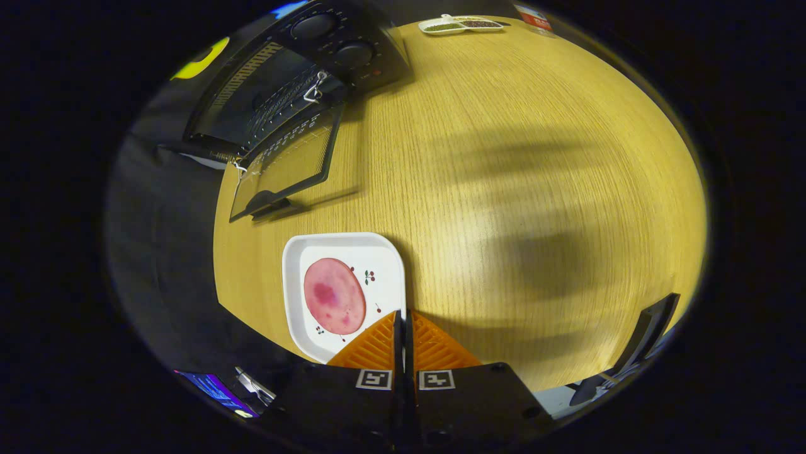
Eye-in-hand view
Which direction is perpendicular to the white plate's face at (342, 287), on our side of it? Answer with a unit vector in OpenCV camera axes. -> [-0.35, -0.13, -0.93]
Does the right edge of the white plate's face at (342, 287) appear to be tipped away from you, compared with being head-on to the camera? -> nope
